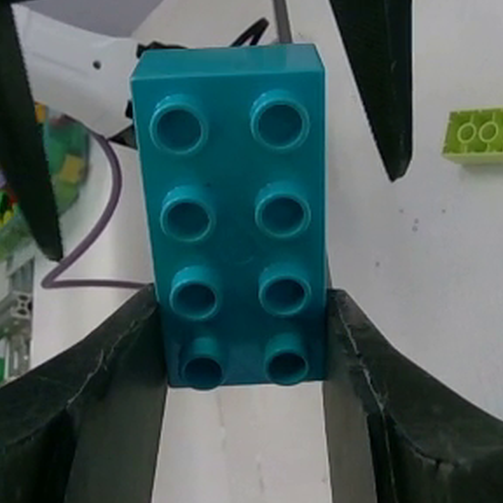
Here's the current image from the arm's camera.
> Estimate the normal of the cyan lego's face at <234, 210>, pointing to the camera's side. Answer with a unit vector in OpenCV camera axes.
(-0.01, 0.48, -0.88)
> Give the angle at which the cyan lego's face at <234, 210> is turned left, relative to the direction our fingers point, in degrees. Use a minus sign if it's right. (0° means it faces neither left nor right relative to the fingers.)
-2
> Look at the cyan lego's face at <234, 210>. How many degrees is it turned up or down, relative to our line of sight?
down by 25 deg
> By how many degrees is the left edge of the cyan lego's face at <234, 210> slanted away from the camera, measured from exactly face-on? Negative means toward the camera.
2
